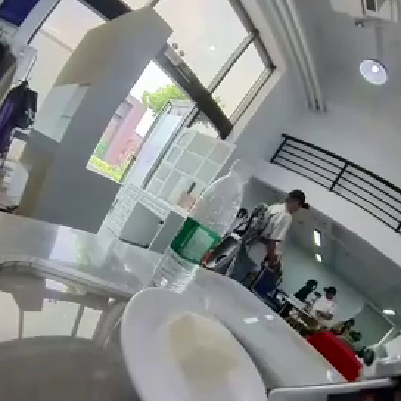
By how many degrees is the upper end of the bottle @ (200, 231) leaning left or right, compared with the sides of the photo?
35° right.
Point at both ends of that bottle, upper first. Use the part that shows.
(246, 166) and (158, 292)
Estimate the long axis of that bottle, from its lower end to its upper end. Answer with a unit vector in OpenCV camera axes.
(0.56, -0.81, 0.16)
